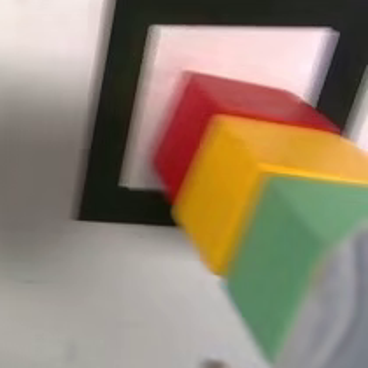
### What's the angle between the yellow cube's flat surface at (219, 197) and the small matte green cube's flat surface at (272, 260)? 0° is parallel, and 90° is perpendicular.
5 degrees

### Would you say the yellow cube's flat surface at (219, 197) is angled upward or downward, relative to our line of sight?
Upward

